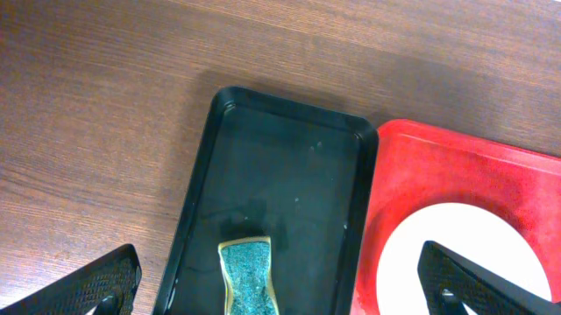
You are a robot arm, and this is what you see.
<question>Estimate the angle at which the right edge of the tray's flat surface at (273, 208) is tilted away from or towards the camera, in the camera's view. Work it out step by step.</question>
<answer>Normal (right, down, forward): x=0.09, y=-0.17, z=-0.98
Result: away by 4 degrees</answer>
